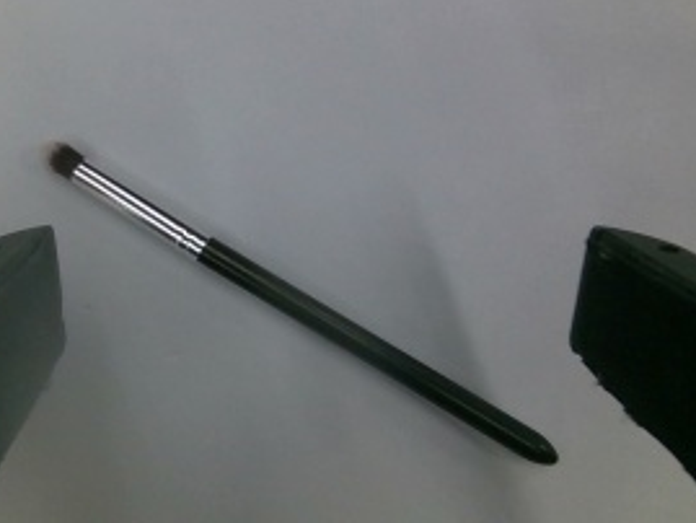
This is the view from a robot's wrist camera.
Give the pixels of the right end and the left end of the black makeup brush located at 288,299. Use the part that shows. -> 556,461 and 49,154
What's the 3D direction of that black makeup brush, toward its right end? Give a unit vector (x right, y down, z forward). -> (0.86, 0.51, 0.06)
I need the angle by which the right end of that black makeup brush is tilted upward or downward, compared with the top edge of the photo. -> down by 31 degrees
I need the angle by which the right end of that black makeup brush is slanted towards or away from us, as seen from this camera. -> 0 degrees
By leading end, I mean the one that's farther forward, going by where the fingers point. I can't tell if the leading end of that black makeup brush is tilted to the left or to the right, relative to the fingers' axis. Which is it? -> left
